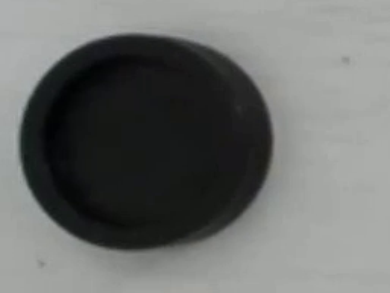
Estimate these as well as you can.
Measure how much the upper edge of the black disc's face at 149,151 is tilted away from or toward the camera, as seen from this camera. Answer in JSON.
{"direction": "none", "degrees": 0}

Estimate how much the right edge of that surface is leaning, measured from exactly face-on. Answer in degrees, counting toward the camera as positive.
34

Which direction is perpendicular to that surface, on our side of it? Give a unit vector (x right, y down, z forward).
(-0.53, -0.01, -0.85)

